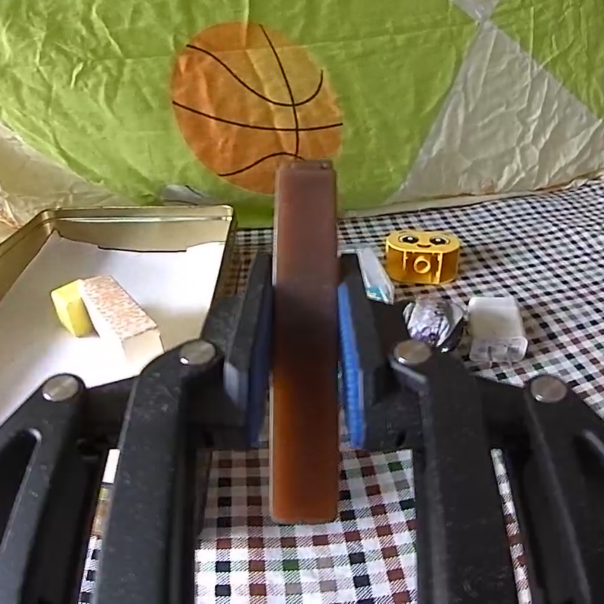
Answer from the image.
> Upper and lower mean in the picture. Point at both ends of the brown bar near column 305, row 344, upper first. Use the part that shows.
column 309, row 160 and column 300, row 524
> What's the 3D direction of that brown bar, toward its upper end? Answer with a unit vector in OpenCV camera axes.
[0.03, -0.99, 0.11]
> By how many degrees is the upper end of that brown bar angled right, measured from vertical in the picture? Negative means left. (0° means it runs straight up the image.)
1
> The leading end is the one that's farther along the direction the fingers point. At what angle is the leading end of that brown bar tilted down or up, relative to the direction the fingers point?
49° up
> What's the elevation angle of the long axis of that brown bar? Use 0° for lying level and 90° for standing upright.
48°
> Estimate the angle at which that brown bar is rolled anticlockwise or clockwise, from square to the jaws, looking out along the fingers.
2° clockwise
